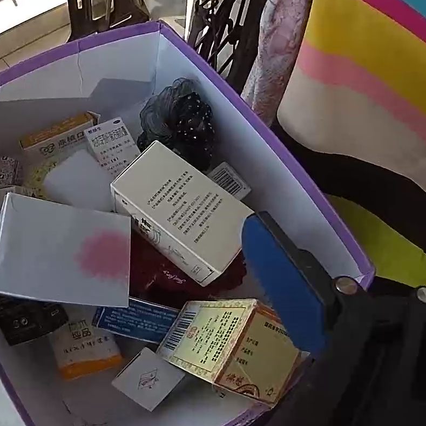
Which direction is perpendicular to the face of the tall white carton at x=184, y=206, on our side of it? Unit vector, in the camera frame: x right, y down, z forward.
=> (0.22, -0.35, -0.91)
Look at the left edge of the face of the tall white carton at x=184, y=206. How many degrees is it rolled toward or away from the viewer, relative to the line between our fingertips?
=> 4 degrees away
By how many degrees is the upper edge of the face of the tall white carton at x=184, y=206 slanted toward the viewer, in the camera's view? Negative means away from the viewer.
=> -22
